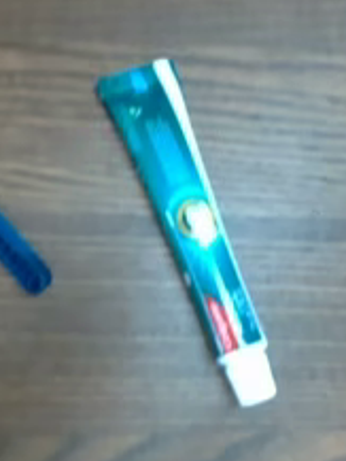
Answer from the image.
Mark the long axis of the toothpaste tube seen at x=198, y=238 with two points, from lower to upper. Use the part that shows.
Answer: x=259, y=402 and x=135, y=66
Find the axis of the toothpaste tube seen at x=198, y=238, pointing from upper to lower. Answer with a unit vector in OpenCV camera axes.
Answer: x=0.34, y=0.93, z=-0.16
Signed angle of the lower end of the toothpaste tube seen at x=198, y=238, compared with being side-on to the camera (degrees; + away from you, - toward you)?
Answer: -8
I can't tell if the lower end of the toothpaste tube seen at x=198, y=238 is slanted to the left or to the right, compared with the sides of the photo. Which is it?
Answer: Right
